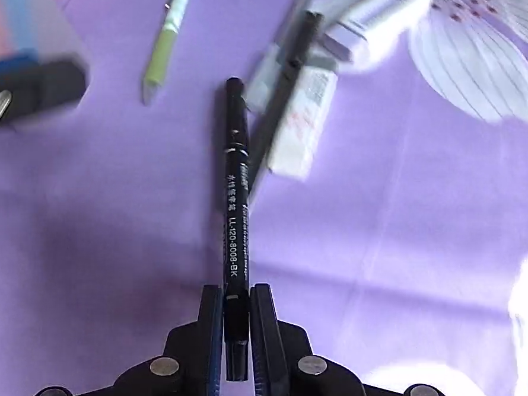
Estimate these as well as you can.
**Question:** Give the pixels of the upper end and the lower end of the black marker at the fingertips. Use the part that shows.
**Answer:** (235, 78) and (237, 380)

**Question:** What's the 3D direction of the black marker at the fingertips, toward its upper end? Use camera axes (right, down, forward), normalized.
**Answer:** (-0.04, -0.89, 0.46)

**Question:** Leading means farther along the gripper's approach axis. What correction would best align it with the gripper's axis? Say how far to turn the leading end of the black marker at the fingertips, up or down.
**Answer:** turn it 48 degrees down

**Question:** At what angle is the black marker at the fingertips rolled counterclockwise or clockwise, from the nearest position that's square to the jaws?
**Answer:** 0 degrees

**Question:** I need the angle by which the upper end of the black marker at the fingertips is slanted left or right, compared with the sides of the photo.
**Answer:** 0 degrees

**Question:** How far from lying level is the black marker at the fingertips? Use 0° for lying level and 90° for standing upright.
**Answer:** 4 degrees

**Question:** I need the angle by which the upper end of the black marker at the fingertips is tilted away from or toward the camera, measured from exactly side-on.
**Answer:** 27 degrees away

